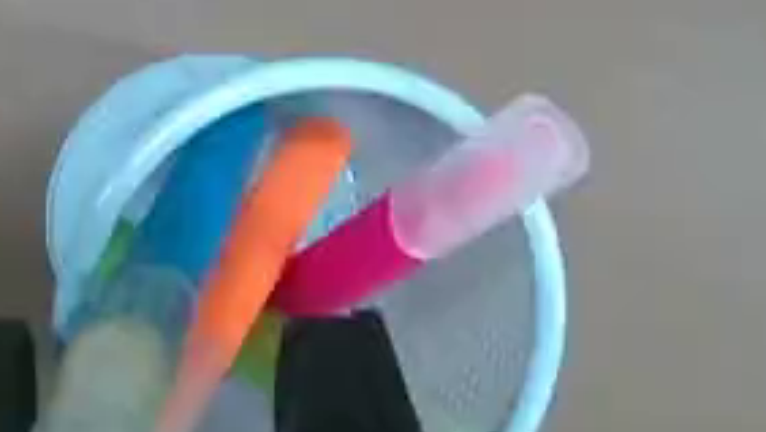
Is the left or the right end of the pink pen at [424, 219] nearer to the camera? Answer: the right end
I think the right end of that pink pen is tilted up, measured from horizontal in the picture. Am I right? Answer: yes
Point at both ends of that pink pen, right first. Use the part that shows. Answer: [576, 125] and [275, 310]
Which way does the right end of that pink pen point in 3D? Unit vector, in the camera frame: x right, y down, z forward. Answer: [0.76, -0.48, -0.44]
